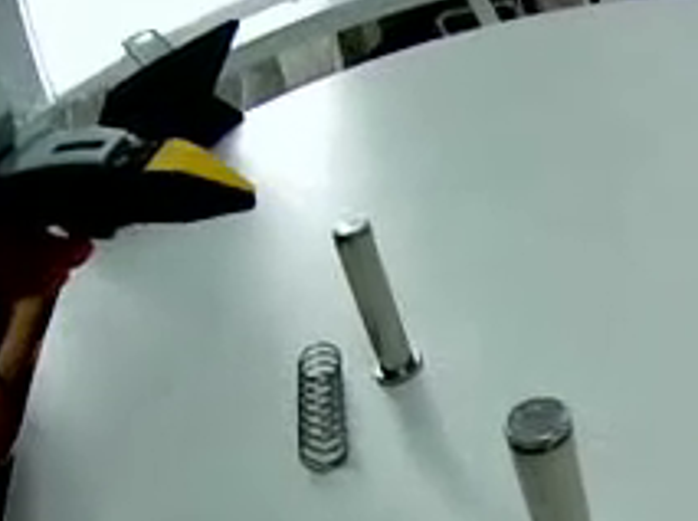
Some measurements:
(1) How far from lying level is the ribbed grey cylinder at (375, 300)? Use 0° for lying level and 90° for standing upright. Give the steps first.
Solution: Ends: upper (347, 220); lower (405, 381)
Axis, lower to upper (right, down, forward): (-0.34, -0.83, -0.44)
Up: (-0.33, -0.85, -0.42)
Result: 89 degrees
